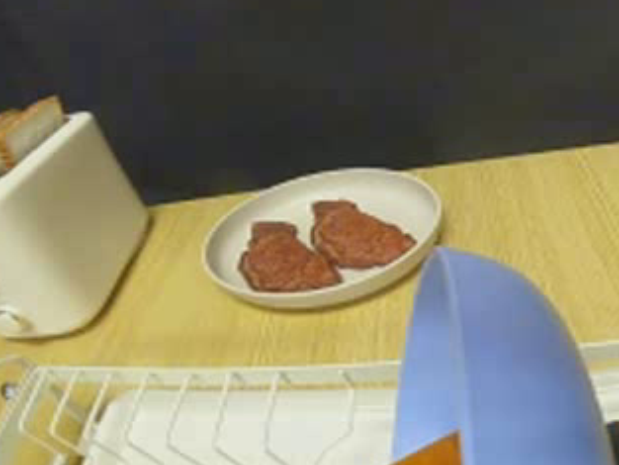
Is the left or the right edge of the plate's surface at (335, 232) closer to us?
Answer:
Right
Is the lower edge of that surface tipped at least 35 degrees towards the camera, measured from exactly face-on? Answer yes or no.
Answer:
Yes
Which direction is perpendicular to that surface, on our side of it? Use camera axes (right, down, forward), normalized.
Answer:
(-0.30, -0.79, -0.54)
